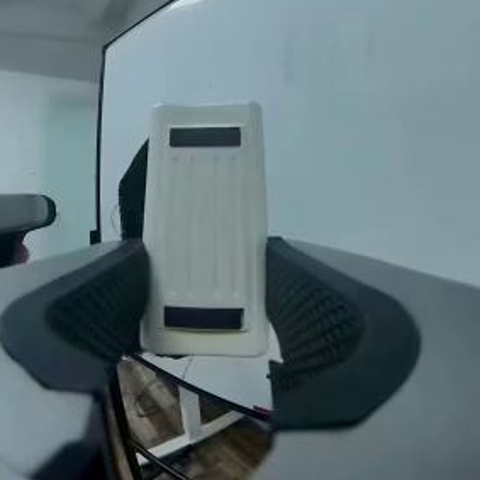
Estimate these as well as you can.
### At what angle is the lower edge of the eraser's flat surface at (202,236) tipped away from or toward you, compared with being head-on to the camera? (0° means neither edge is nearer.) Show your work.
Normal (right, down, forward): [0.03, 0.09, -1.00]
Result: 4 degrees away

